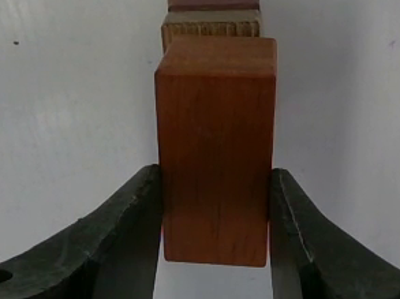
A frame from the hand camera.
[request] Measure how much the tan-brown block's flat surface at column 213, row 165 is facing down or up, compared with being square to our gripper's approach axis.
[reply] 26 deg up
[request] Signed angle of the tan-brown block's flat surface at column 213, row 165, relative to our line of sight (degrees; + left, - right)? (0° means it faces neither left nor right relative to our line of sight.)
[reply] 5
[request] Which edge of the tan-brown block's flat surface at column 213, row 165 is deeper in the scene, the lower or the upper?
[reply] the lower edge
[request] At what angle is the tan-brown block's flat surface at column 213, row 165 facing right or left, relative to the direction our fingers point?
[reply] 2 deg left
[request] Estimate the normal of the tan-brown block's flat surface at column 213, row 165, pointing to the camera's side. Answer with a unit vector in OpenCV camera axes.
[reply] x=-0.10, y=0.47, z=-0.88
